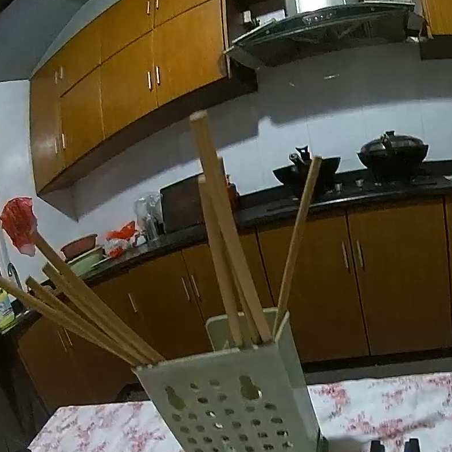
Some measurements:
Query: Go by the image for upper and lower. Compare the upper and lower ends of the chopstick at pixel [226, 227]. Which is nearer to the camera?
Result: the upper end
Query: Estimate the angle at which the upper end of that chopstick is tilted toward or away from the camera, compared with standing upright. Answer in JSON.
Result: {"direction": "toward", "degrees": 29}
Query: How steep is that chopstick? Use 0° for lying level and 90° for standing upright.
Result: 61°
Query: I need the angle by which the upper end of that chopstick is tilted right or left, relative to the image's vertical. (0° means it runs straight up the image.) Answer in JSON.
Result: {"direction": "left", "degrees": 16}
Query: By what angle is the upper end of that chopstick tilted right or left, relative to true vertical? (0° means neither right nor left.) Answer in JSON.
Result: {"direction": "left", "degrees": 3}
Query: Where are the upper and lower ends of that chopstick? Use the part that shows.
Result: [198, 111] and [266, 342]
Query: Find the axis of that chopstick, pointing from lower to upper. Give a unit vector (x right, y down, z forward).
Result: [-0.27, -0.80, -0.54]
